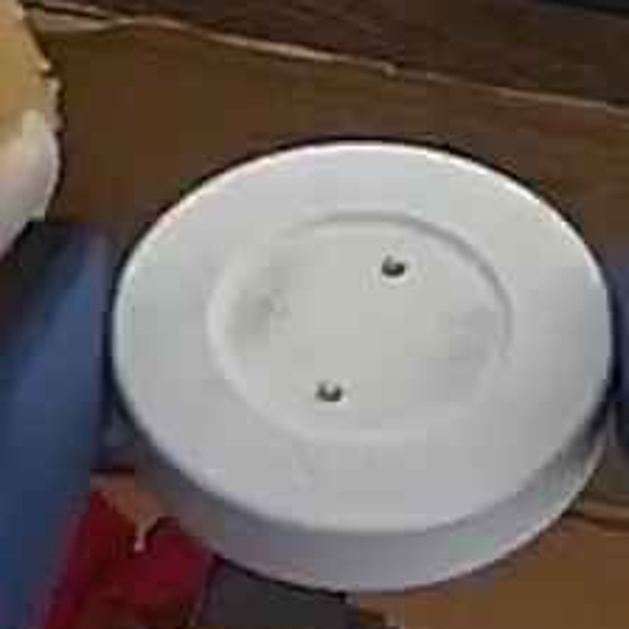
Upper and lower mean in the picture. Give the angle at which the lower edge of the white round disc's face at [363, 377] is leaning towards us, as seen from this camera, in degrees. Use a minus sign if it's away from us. 38
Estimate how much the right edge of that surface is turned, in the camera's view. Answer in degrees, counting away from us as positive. -3
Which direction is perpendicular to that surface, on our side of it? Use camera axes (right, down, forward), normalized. x=-0.06, y=-0.64, z=-0.77
